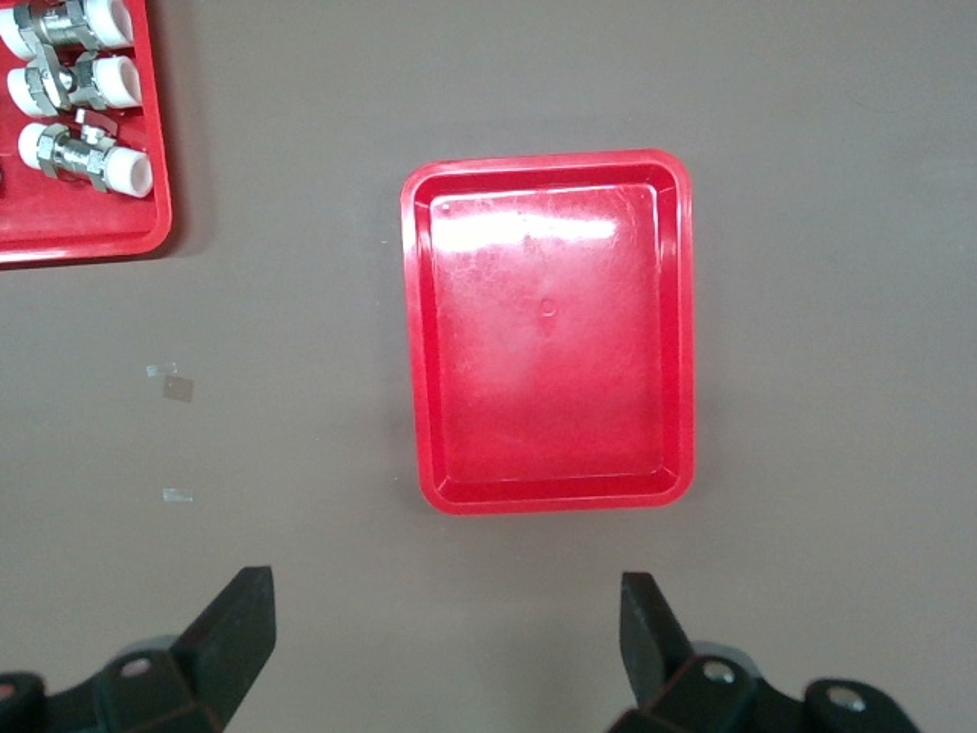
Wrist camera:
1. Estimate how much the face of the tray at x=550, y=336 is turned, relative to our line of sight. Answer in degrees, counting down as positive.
4
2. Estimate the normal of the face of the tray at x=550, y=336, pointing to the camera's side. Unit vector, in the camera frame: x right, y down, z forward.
x=-0.04, y=0.13, z=-0.99
